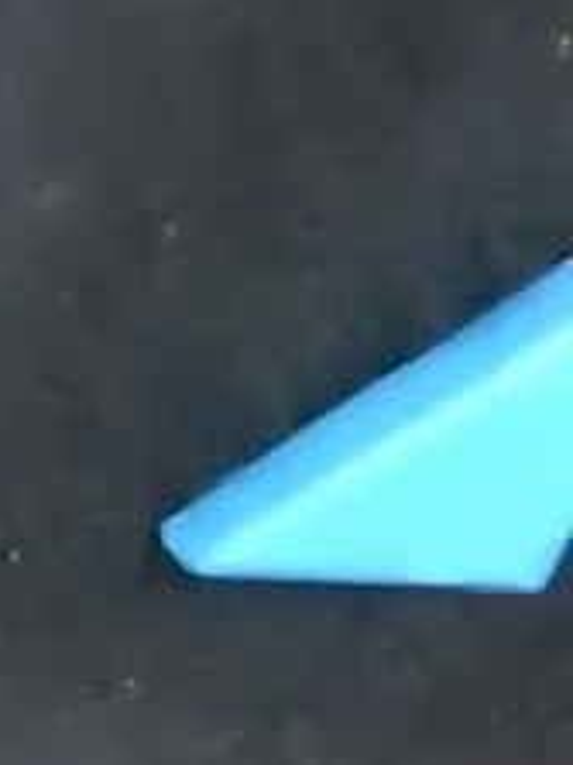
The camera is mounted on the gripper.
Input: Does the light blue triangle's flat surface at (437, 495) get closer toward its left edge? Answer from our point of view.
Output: yes
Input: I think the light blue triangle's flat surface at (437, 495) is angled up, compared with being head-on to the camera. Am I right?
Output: no
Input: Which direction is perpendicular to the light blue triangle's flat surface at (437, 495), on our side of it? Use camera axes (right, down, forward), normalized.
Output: [0.46, 0.41, -0.79]
